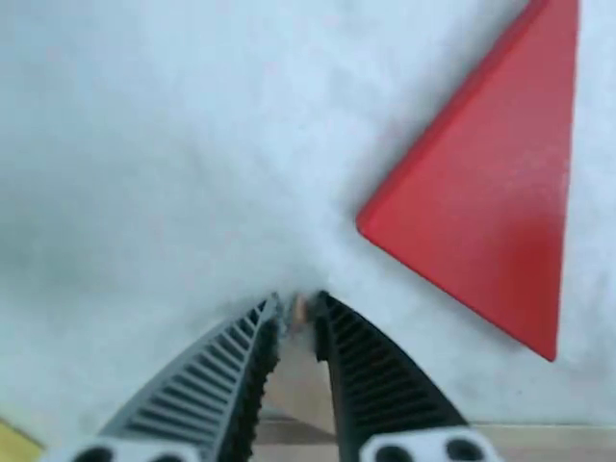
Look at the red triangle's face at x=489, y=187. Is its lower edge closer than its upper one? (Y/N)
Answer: N
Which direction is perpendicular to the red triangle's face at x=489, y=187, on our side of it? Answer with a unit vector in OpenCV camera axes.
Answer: [0.01, 0.37, -0.93]
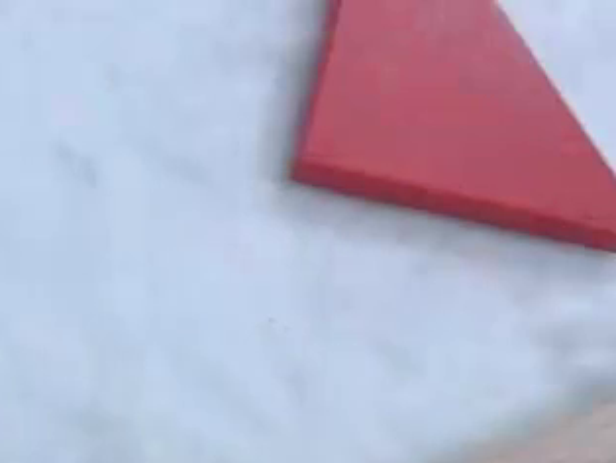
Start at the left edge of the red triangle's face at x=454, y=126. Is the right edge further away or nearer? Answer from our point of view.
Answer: further away
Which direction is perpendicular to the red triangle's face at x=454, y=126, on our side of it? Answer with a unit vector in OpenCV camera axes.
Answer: [0.23, -0.26, -0.94]
